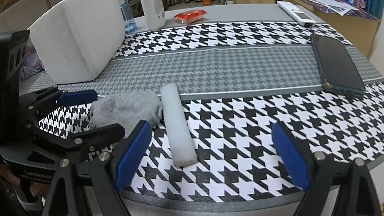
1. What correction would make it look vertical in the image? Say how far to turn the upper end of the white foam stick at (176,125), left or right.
turn it right by 13 degrees
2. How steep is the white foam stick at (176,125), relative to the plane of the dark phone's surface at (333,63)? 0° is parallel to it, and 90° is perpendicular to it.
1 degree
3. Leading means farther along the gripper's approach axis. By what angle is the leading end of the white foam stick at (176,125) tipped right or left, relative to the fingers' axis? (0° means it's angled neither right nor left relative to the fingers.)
left by 20 degrees
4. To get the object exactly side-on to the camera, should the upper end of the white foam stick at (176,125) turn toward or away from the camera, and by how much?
turn it toward the camera by 39 degrees
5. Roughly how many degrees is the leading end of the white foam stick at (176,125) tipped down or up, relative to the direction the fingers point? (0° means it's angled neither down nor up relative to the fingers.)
up by 24 degrees
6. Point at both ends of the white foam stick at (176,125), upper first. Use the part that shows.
(167,84) and (187,165)
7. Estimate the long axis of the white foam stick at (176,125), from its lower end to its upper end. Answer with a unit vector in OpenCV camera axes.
[-0.24, -0.73, 0.65]
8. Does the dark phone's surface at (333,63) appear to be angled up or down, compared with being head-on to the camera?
up
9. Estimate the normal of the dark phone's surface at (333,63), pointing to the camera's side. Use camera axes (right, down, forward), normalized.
[-0.19, -0.63, -0.75]
